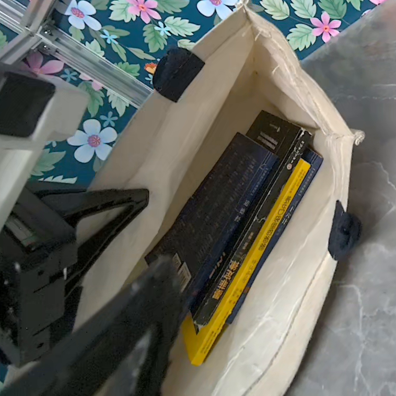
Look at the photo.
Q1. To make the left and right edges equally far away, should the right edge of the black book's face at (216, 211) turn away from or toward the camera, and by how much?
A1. turn it 51 degrees away from the camera

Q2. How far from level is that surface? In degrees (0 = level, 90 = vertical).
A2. 19 degrees

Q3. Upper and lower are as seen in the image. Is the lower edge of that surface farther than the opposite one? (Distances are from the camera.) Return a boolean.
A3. false

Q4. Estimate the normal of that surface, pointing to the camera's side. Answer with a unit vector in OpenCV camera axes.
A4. (-0.78, -0.28, -0.57)

